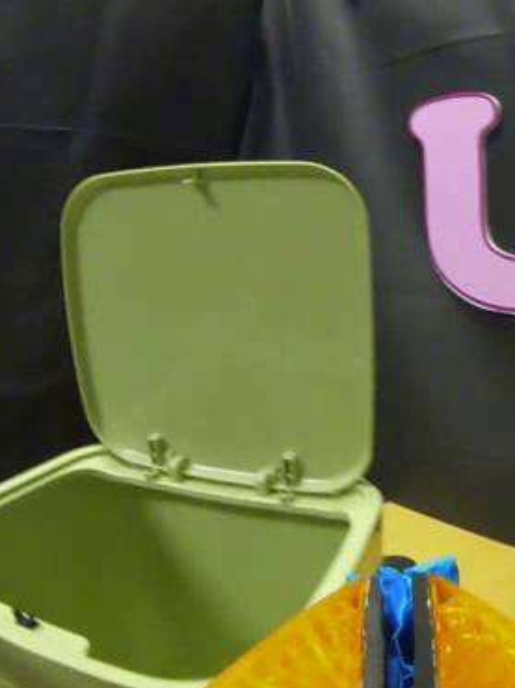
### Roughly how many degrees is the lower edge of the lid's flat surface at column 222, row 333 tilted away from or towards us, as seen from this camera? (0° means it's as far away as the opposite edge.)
away from us by 14°

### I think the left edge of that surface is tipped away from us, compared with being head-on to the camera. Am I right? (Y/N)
Y

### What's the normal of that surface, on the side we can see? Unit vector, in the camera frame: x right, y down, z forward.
(-0.45, 0.23, -0.86)

